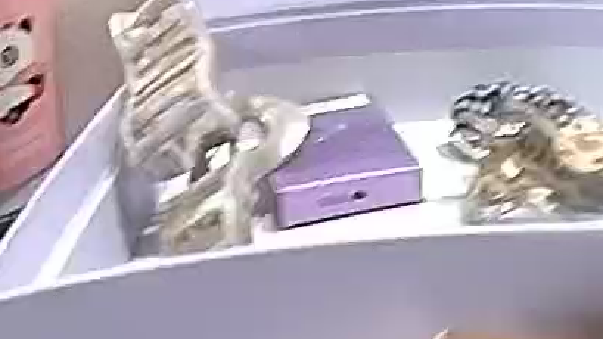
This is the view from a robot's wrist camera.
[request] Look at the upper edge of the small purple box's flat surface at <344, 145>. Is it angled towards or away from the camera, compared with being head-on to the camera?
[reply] Away from the camera
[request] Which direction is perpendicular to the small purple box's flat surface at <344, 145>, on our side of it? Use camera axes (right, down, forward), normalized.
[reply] [-0.08, -0.92, -0.39]
